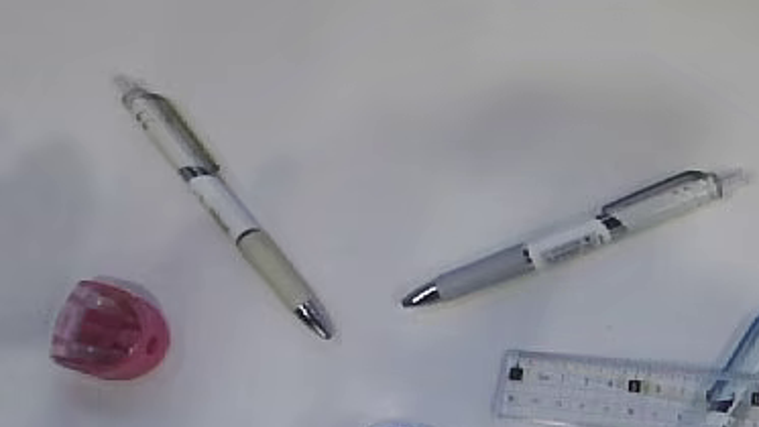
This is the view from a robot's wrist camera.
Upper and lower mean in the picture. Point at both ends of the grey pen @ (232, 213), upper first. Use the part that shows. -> (124, 72) and (328, 338)
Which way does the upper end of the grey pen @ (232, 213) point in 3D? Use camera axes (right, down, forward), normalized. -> (-0.54, -0.70, 0.47)
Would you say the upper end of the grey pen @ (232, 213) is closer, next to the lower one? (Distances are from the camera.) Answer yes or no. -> no
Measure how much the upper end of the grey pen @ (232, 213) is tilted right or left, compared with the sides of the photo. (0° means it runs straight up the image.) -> left by 37 degrees
